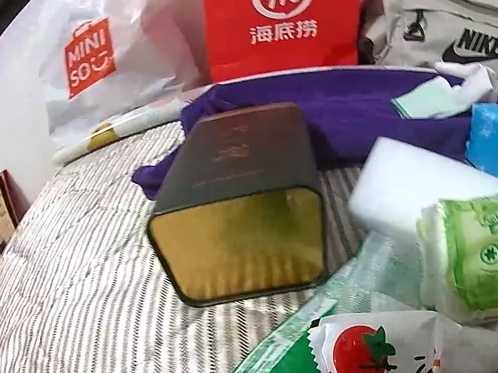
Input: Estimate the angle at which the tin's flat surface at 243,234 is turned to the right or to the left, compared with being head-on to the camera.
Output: to the left by 2 deg
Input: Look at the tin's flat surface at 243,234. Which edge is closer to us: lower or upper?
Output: the upper edge
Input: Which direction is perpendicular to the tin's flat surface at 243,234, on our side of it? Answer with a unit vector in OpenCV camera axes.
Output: [-0.04, 0.51, -0.86]
